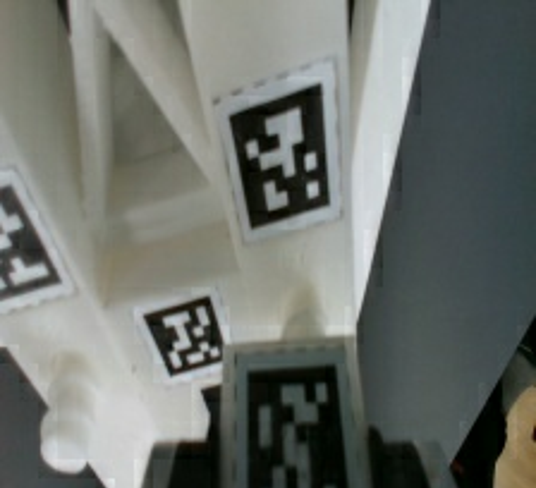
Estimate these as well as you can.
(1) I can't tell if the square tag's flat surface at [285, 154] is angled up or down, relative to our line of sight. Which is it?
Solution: Down.
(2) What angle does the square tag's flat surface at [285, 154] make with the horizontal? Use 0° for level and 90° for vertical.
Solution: 3°.
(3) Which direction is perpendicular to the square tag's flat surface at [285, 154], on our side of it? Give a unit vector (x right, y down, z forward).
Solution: x=0.05, y=0.71, z=-0.70
